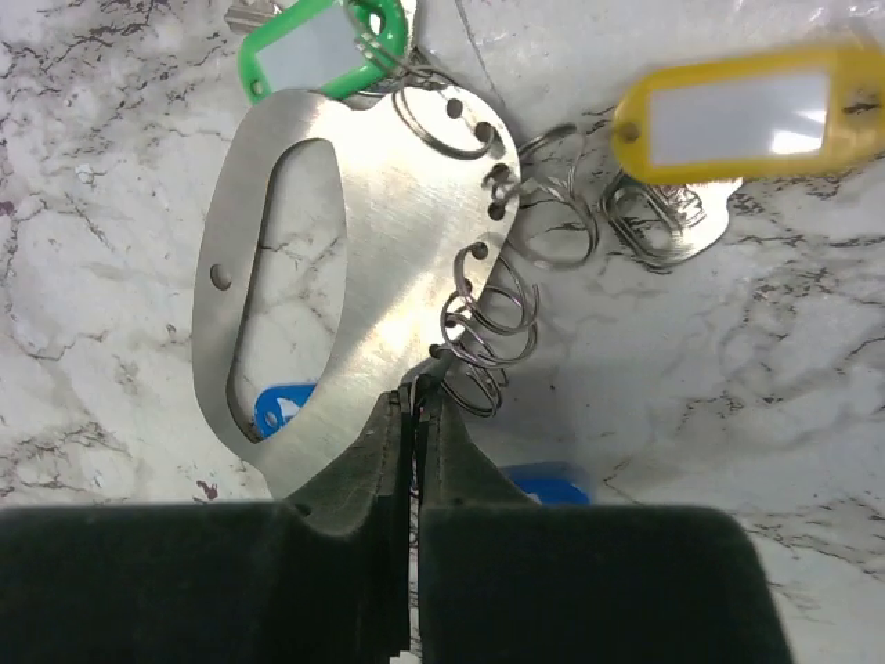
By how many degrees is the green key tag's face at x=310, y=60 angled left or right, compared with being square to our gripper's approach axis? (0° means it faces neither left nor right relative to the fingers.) left by 27 deg
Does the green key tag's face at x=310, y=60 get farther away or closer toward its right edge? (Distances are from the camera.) closer
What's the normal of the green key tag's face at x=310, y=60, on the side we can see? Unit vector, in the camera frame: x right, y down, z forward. (-0.43, 0.34, -0.84)
